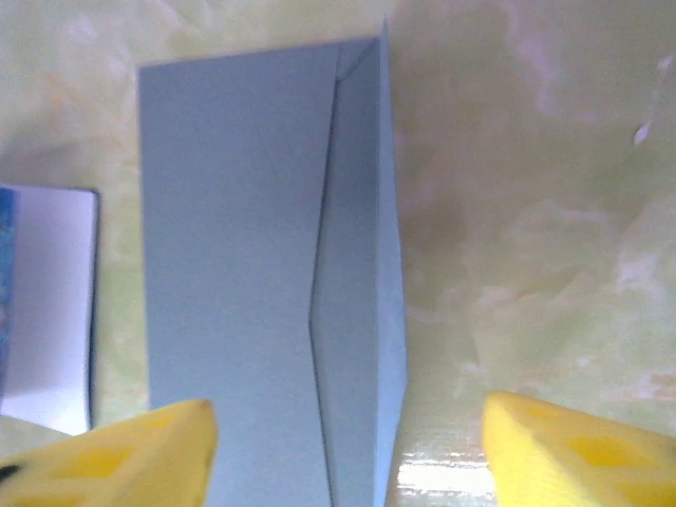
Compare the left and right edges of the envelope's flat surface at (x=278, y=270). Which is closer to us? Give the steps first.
Normal (right, down, forward): [-0.28, 0.06, -0.96]
Result: the right edge
